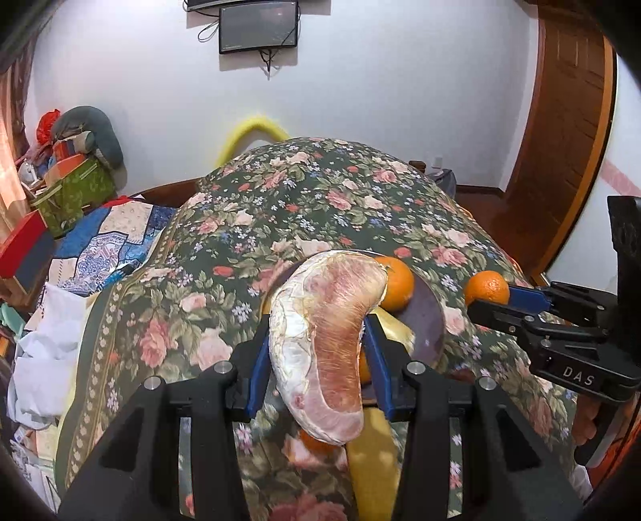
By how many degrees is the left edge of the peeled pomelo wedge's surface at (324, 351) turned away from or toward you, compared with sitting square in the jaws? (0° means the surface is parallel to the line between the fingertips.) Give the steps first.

Normal (right, down, forward): (0.44, -0.57, -0.70)
Line between the fingertips: (1.00, 0.01, 0.01)
Result: 25° toward me

